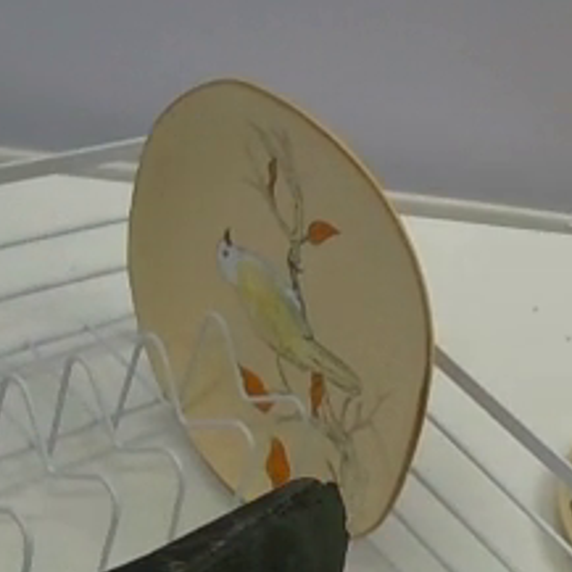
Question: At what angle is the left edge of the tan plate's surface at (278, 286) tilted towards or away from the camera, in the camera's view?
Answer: away by 47°

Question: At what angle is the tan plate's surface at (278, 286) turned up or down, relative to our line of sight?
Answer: down by 11°

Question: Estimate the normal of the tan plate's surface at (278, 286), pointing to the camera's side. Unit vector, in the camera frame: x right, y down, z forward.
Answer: (-0.72, 0.13, -0.68)

